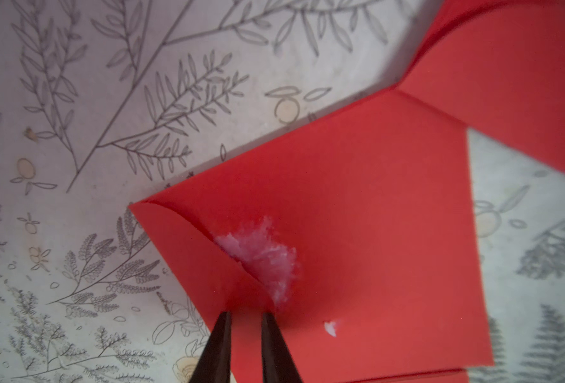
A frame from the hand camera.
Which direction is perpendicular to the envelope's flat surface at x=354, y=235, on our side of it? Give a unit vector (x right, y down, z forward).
[0.01, 0.29, -0.96]
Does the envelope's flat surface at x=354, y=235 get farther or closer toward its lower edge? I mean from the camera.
Farther.
